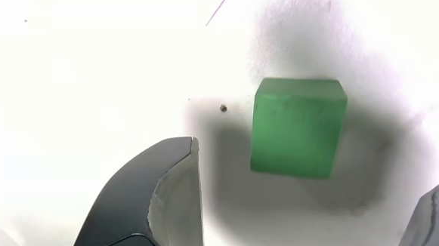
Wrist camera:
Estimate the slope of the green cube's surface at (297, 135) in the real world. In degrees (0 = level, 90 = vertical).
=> 1 deg
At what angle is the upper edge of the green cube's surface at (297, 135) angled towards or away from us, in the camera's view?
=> Towards us by 20 deg
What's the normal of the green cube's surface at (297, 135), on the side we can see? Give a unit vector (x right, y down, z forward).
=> x=-0.22, y=0.31, z=-0.93
